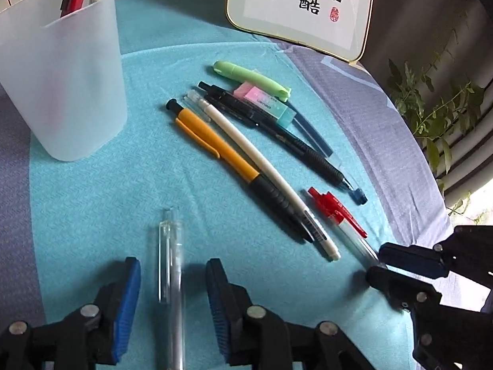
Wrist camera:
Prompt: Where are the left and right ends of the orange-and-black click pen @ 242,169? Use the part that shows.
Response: 166,103 and 312,241

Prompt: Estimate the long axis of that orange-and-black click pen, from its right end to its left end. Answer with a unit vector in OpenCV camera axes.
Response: (-0.72, -0.69, 0.10)

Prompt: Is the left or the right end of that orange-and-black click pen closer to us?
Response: The right end.

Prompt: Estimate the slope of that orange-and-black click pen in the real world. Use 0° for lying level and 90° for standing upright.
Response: 0°.

